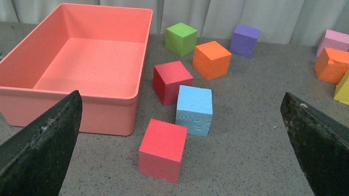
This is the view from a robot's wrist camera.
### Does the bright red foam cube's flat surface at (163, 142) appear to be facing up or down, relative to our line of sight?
Up

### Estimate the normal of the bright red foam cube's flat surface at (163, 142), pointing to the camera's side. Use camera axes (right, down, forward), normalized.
x=0.09, y=-0.72, z=-0.69

